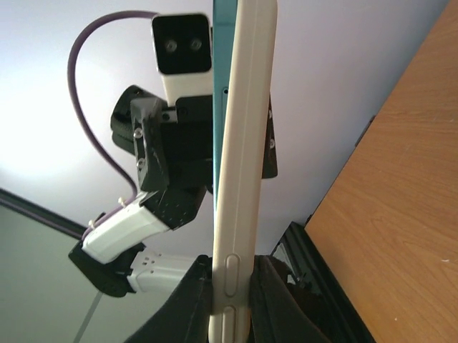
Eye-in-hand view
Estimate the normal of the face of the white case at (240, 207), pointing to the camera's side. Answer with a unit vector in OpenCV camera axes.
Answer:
[0.09, 0.03, -1.00]
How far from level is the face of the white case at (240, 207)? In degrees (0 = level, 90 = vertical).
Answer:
89 degrees.
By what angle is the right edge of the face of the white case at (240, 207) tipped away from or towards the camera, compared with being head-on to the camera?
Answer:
Away by 8 degrees.
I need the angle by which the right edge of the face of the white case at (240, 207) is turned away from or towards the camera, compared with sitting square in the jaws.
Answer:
Away by 6 degrees.
